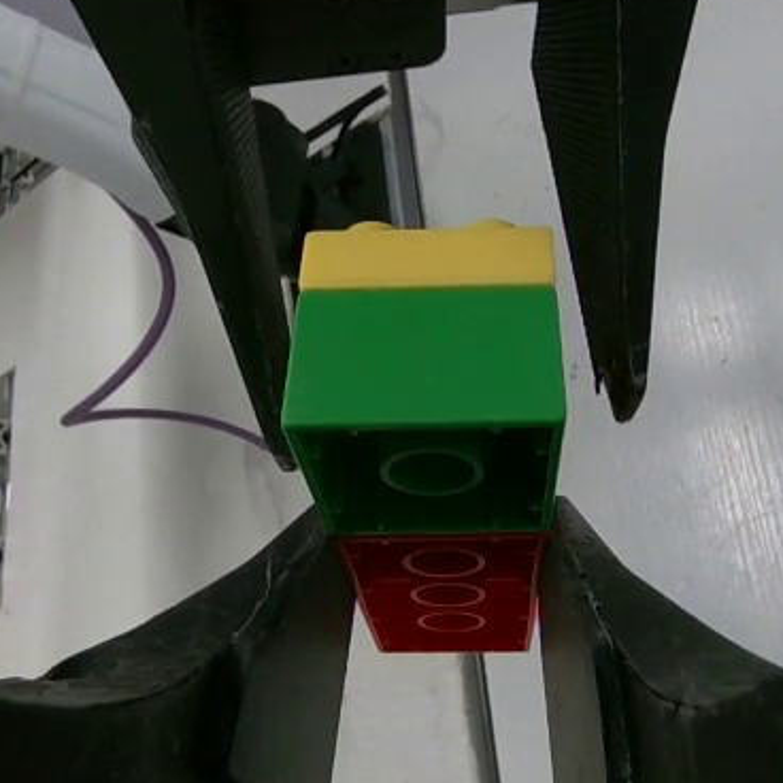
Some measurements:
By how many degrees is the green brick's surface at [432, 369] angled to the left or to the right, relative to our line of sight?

4 deg left

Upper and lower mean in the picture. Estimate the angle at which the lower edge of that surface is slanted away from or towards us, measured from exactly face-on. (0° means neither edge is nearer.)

32 deg towards

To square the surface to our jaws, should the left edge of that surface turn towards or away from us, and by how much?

0 deg

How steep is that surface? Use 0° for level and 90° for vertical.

36 deg

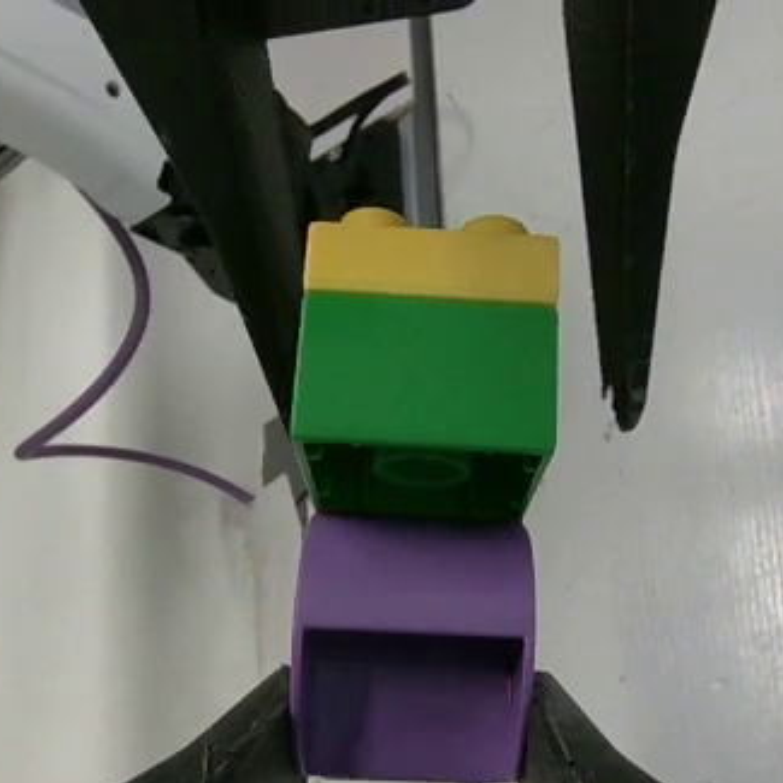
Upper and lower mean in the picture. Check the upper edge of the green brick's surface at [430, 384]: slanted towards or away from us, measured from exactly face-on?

Away

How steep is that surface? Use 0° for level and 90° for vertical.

39 deg

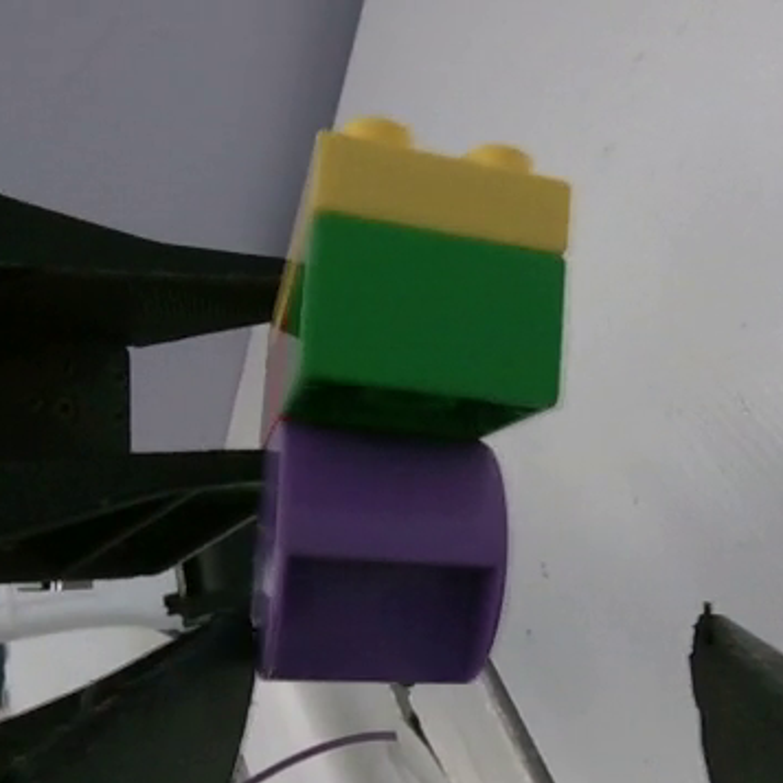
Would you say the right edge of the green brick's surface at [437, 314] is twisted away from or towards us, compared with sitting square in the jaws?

Away

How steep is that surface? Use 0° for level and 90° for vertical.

78 deg

